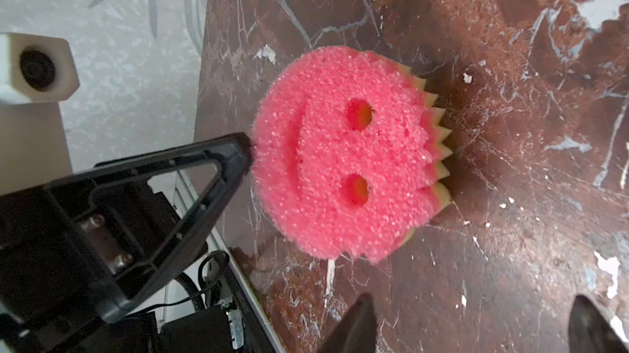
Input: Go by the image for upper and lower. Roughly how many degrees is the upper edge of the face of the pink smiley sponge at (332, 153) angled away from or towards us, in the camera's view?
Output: towards us by 9 degrees
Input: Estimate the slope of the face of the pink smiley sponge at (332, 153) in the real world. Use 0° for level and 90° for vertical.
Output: 16 degrees
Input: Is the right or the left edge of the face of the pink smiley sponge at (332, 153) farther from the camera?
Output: the left edge
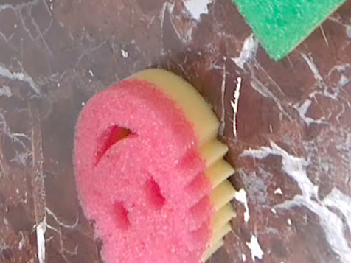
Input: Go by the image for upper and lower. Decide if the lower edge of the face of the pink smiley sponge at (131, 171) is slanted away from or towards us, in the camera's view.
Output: away from us
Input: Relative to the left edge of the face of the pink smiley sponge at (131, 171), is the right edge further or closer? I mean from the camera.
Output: closer
